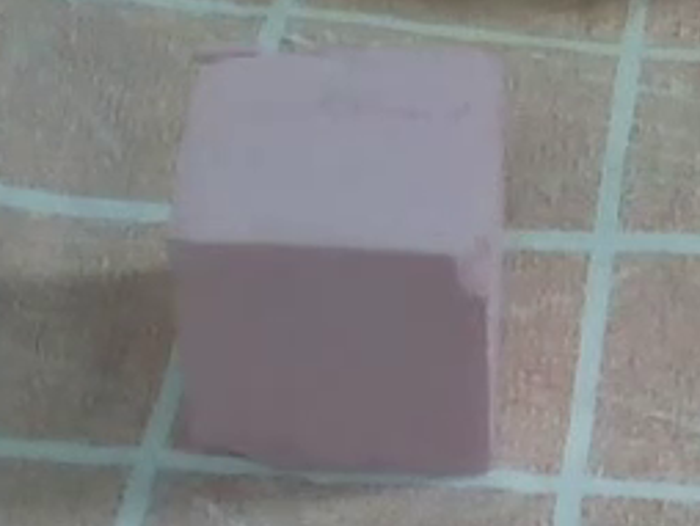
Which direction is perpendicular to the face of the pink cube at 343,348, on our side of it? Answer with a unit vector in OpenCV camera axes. (-0.15, 0.69, -0.71)
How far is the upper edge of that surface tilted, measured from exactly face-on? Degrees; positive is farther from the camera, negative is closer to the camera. -46
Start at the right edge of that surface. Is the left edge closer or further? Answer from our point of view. Further
